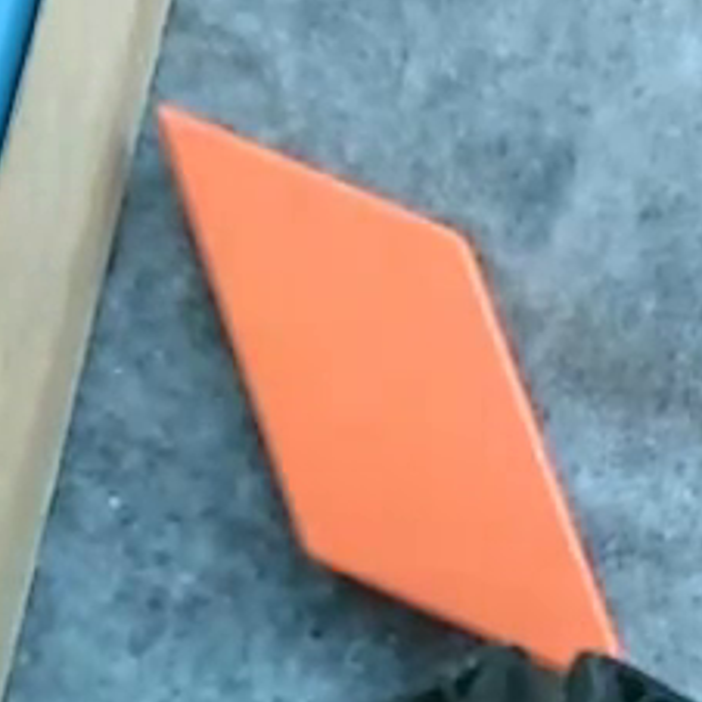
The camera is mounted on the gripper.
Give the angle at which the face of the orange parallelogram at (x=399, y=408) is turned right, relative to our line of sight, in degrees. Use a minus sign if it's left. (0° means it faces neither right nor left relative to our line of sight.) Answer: -4
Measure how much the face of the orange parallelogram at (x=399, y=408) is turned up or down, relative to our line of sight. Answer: 8 degrees up
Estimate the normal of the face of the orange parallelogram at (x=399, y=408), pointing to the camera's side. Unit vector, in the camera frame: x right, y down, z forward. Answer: x=-0.10, y=-0.18, z=-0.98
